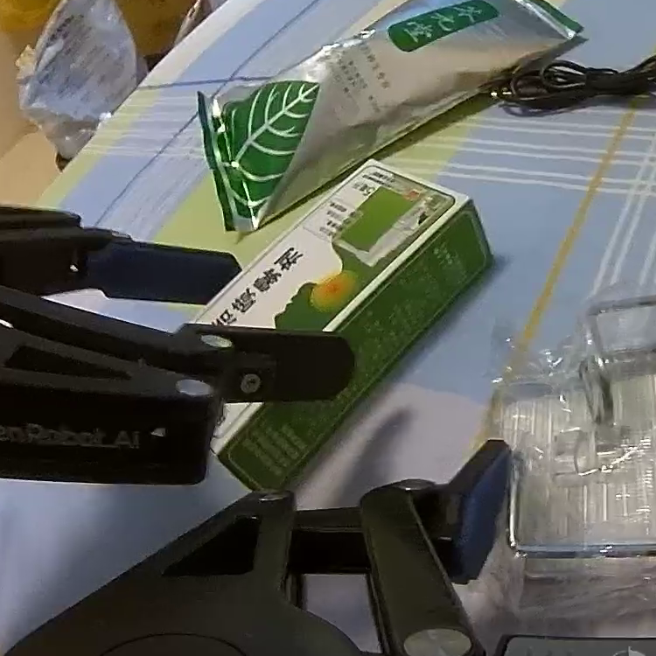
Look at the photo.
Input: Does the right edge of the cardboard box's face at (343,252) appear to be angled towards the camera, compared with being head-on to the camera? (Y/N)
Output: Y
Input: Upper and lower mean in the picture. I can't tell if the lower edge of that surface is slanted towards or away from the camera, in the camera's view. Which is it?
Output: towards
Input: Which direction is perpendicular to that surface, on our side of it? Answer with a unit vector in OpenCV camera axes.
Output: (-0.39, -0.59, -0.71)
